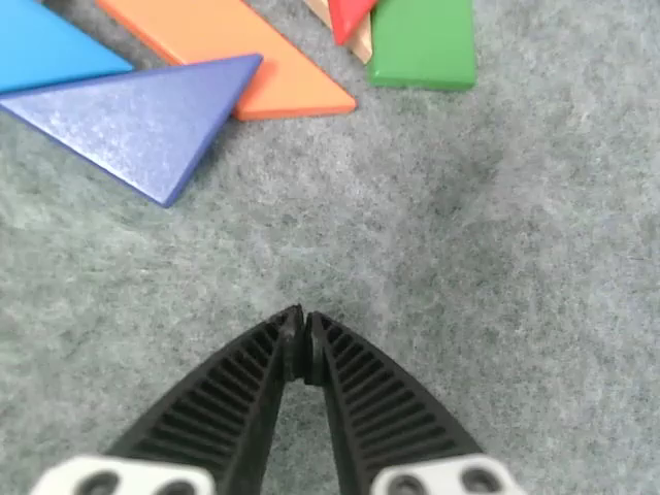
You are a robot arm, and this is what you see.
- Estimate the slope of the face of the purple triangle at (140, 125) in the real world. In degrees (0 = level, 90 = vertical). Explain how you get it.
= Normal (right, down, forward): (0.23, -0.01, -0.97)
Up: (0.26, -0.05, -0.96)
Result: 3 deg
